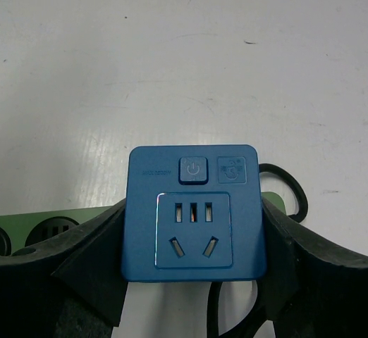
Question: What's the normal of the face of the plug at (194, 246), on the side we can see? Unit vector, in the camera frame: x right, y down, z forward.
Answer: x=-0.03, y=-0.31, z=-0.95

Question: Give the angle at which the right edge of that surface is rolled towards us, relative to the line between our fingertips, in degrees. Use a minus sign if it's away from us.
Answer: -3

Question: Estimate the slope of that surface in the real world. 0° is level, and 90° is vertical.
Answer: 4°.

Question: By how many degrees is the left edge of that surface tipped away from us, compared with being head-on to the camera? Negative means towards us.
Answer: 0

